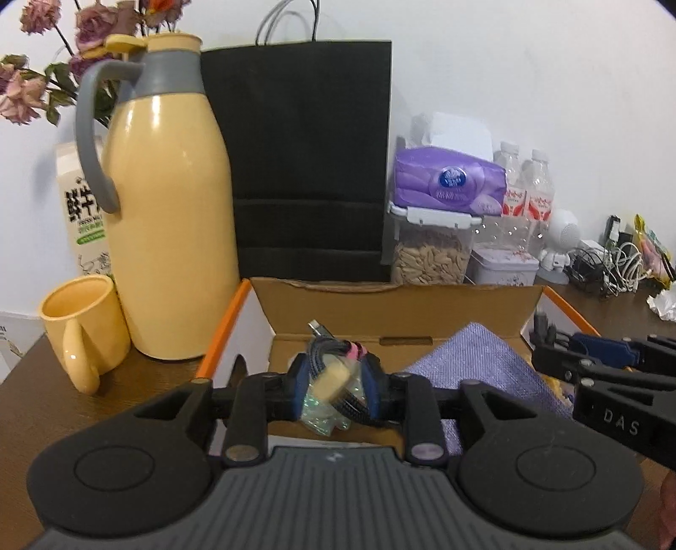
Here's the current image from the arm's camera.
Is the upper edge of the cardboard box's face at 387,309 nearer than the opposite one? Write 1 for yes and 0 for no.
1
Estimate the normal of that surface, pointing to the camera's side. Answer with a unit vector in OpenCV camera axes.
[0.02, 0.46, -0.89]
